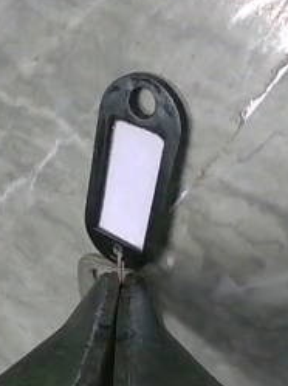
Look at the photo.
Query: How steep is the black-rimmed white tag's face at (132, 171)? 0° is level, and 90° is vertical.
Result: 2°.
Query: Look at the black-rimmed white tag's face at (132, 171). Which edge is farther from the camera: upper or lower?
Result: The lower edge.
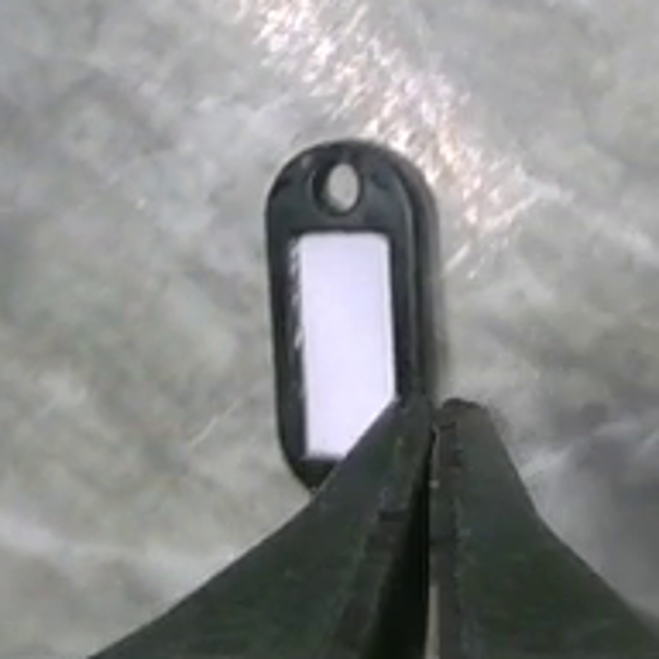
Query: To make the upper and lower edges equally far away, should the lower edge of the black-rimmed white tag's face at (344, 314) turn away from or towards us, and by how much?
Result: Turn it towards us by 11°.
